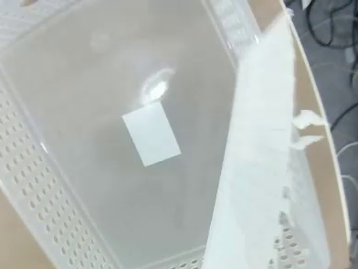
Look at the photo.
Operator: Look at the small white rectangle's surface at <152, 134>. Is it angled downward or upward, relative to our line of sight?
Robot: Downward.
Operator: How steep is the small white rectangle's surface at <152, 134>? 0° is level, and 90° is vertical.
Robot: 2 degrees.
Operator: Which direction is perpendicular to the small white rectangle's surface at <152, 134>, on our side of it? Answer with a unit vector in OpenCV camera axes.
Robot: x=-0.01, y=0.27, z=-0.96
